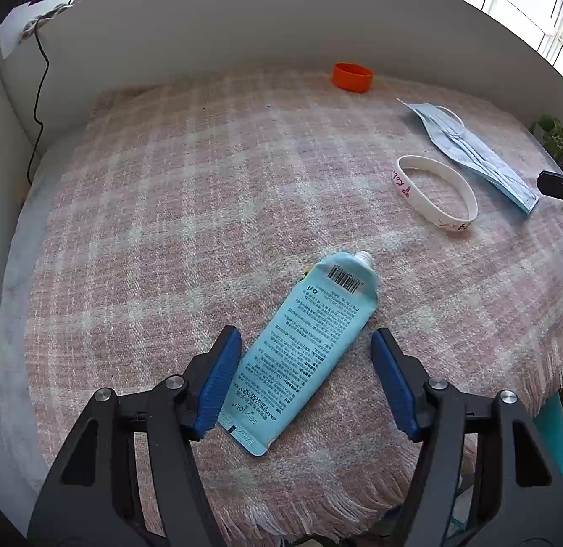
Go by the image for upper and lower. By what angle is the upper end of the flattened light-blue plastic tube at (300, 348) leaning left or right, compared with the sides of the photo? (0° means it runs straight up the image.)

Right by 35 deg

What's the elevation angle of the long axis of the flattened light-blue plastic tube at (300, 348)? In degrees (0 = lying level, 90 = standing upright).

14 deg

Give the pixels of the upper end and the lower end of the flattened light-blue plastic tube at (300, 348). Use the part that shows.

(365, 251) and (230, 440)

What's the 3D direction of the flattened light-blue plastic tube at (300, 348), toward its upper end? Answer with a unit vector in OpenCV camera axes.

[0.58, -0.81, 0.09]

